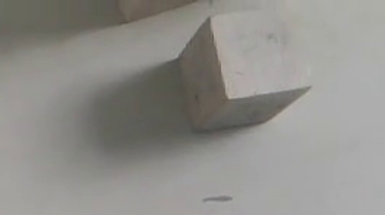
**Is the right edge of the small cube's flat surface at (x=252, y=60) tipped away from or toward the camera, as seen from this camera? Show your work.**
Normal (right, down, forward): x=0.32, y=-0.39, z=-0.86
Result: away

